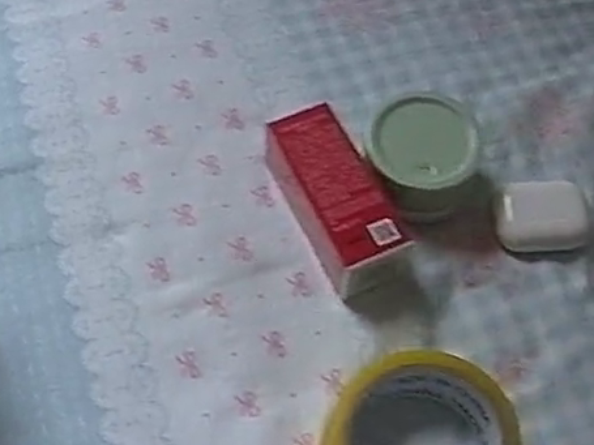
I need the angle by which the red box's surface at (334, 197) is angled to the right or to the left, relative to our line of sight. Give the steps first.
Normal (right, down, forward): (0.02, -0.48, -0.88)
Result: 4 deg right
